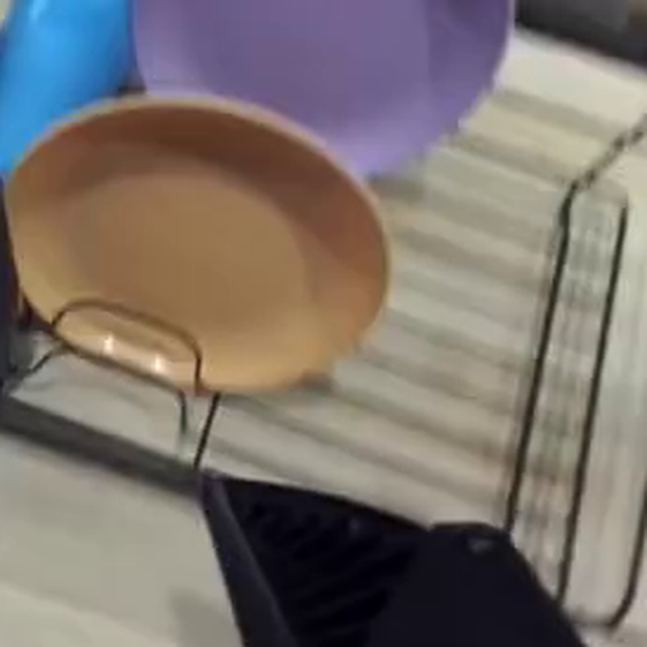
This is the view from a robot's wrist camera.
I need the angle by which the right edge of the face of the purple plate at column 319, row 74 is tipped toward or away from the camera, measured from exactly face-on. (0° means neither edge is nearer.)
4 degrees toward.

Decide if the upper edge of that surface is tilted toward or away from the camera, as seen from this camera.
Toward.

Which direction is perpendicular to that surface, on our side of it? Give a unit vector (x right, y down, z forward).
[-0.08, 0.65, -0.76]

